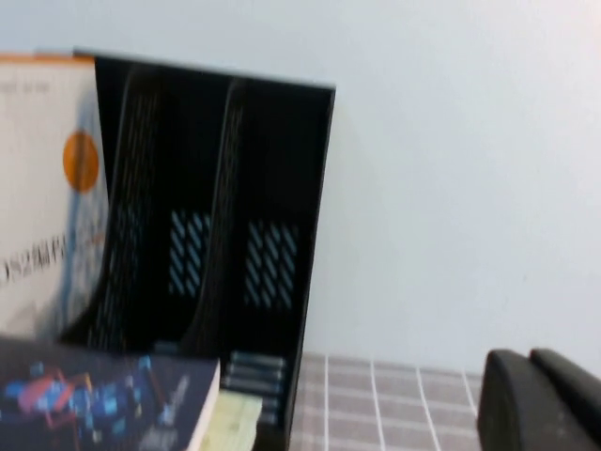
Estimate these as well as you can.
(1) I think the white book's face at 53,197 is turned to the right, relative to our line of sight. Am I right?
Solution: Yes
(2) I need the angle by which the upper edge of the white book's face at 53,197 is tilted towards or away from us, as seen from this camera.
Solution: 6 deg towards us
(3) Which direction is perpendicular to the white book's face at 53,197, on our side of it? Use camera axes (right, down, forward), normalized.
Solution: [0.98, 0.08, -0.18]
